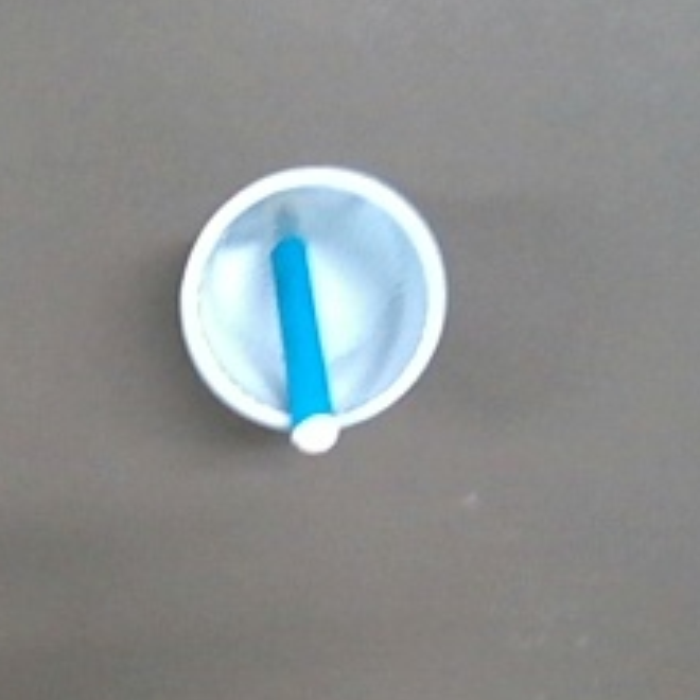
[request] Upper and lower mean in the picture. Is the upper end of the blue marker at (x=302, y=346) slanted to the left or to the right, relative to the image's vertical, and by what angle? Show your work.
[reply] Ends: upper (x=285, y=236); lower (x=319, y=453)
Result: 9° left
